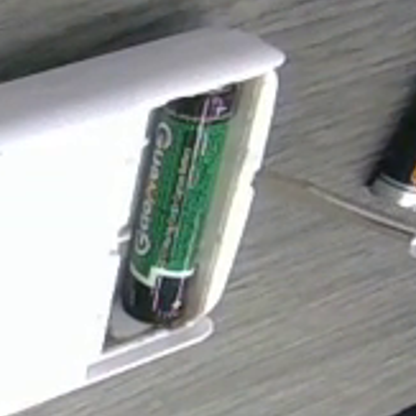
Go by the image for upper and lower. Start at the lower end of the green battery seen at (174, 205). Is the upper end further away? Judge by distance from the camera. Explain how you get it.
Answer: Ends: upper (199, 84); lower (150, 322)
Axis, lower to upper (right, down, forward): (0.16, -0.85, -0.50)
Result: Nope.
